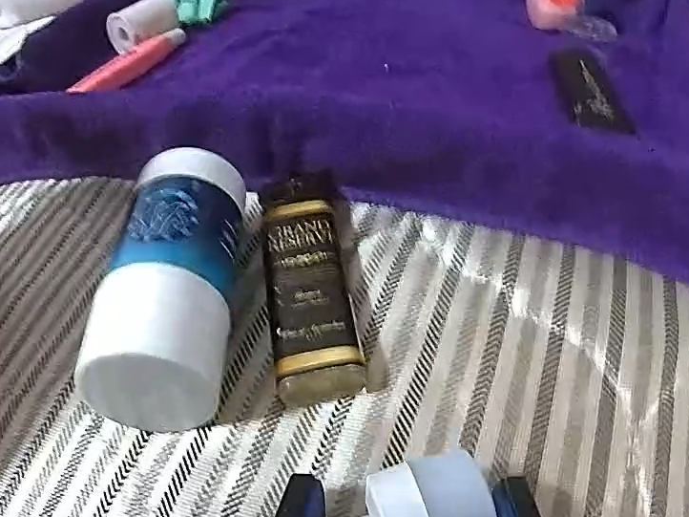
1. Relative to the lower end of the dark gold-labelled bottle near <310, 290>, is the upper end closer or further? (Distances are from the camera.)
Further
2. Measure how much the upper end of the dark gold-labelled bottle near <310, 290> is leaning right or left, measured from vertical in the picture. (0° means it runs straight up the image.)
Left by 9 degrees
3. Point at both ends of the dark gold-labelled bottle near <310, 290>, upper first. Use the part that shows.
<294, 180> and <328, 400>
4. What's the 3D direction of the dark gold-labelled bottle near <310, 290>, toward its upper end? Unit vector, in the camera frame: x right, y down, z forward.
(-0.15, -0.71, 0.69)
